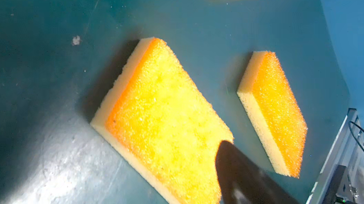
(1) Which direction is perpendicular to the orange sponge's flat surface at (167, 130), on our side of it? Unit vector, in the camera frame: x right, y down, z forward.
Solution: x=0.79, y=0.06, z=-0.61
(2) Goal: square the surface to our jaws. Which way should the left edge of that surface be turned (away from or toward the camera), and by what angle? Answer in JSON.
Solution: {"turn": "away", "degrees": 32}
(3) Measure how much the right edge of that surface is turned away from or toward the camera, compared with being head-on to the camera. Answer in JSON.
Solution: {"direction": "away", "degrees": 49}
